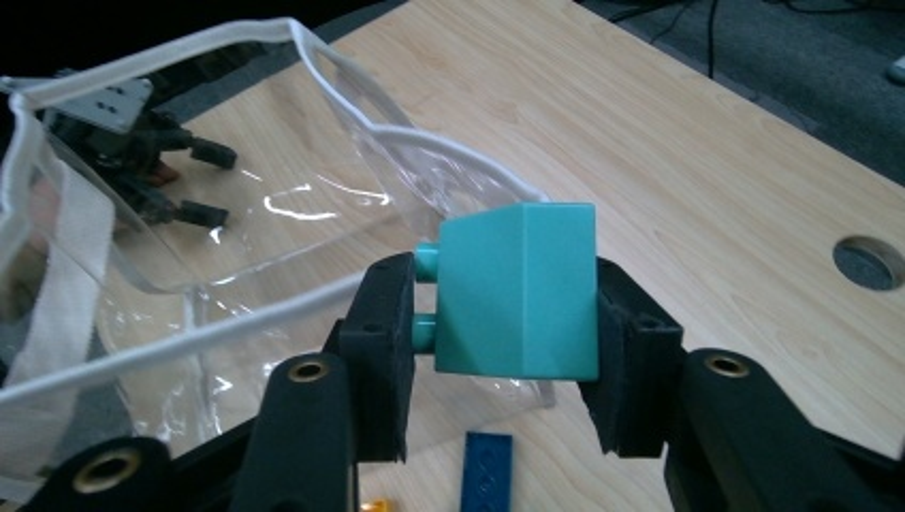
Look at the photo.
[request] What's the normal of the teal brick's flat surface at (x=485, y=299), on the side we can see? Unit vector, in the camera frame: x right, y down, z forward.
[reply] (-0.63, -0.16, -0.76)
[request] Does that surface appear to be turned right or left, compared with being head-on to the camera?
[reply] left
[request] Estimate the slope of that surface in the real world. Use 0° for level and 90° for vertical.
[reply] 37°
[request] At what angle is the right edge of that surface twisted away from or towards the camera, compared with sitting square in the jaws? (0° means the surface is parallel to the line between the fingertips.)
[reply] towards by 40°
